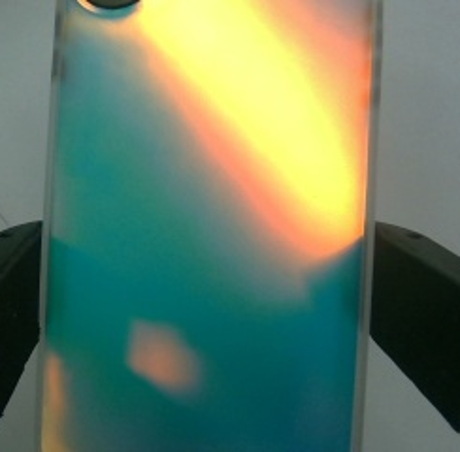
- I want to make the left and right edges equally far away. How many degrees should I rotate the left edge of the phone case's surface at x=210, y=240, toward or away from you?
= turn it 6 deg away from me
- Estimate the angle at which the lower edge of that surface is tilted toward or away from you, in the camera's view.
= 3 deg away from me
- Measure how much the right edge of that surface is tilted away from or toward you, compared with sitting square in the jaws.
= 1 deg toward me
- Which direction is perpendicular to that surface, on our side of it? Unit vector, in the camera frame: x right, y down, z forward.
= x=0.15, y=0.01, z=-0.99
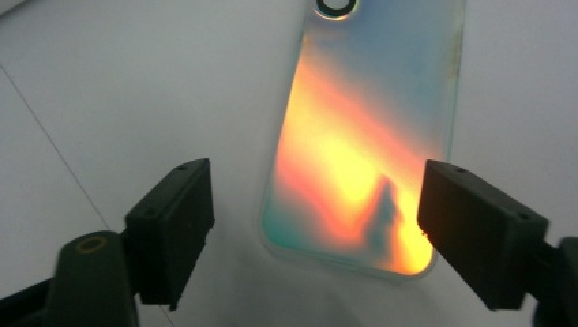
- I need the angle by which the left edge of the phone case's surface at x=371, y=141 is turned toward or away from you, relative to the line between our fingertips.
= 2 deg away from me
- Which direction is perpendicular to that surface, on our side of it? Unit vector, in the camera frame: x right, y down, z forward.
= x=-0.03, y=-0.22, z=-0.98
